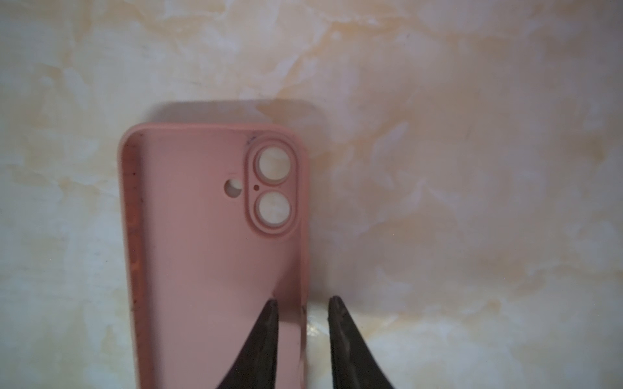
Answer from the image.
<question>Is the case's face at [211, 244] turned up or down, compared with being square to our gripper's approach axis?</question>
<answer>Up.</answer>
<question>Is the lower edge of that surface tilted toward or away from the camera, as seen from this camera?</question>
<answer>Away from the camera.</answer>
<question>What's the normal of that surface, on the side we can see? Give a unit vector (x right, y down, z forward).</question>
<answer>(0.02, 0.16, -0.99)</answer>
